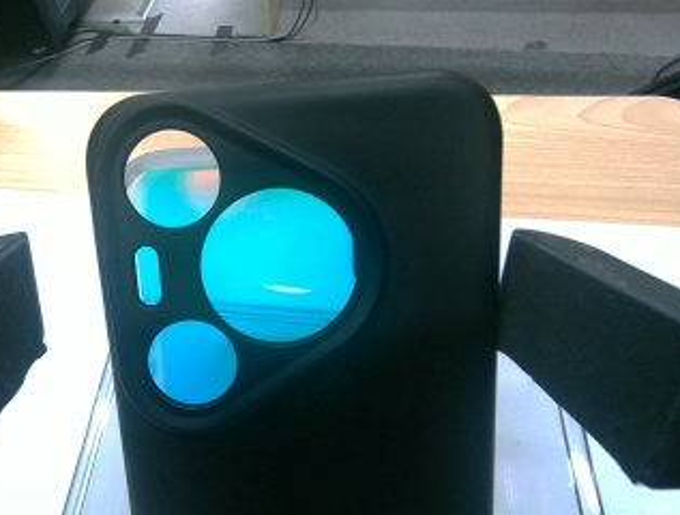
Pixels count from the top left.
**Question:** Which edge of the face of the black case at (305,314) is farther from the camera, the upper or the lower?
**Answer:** The lower edge

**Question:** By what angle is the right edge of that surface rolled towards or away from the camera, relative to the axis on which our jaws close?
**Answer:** 1 degree towards the camera

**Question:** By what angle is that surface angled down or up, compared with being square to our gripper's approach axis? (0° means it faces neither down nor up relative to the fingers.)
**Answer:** 8 degrees up

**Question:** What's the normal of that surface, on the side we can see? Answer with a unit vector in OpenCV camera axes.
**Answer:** x=0.20, y=0.17, z=-0.96

